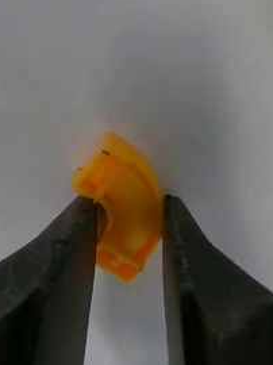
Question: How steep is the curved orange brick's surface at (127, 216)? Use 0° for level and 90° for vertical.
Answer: 13°

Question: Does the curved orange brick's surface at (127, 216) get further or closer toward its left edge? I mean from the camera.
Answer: closer

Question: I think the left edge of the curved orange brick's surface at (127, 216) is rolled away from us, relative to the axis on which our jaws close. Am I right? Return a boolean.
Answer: false

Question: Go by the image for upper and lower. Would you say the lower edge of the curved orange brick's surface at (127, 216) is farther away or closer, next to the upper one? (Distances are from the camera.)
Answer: farther away

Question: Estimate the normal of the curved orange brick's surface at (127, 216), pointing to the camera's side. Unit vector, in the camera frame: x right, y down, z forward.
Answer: x=0.20, y=0.41, z=-0.89

